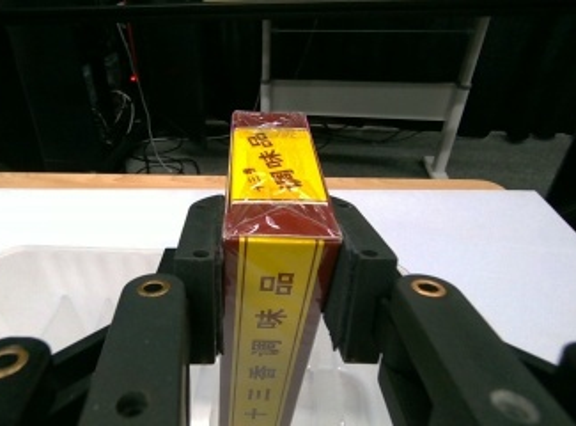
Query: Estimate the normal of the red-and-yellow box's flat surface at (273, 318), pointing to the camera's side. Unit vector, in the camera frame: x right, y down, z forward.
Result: x=0.12, y=0.55, z=-0.83
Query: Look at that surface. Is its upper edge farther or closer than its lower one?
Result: Closer
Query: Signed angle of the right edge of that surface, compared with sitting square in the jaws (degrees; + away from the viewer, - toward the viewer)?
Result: 0
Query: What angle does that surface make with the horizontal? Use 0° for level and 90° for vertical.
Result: 87 degrees
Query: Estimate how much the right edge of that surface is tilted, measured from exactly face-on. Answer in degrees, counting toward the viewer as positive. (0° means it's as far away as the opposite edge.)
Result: -7
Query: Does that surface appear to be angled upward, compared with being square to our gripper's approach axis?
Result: No
